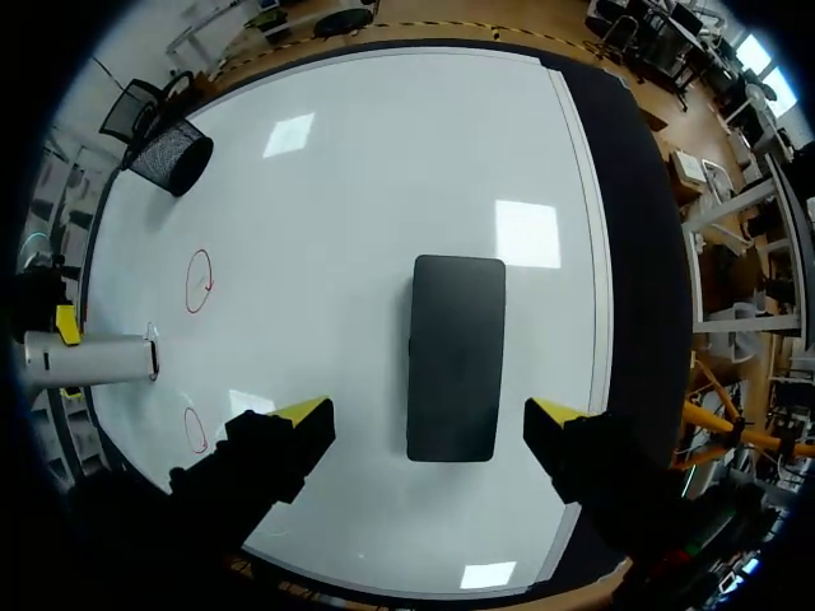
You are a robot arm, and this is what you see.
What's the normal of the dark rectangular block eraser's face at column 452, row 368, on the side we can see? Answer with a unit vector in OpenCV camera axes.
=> [-0.10, -0.11, -0.99]
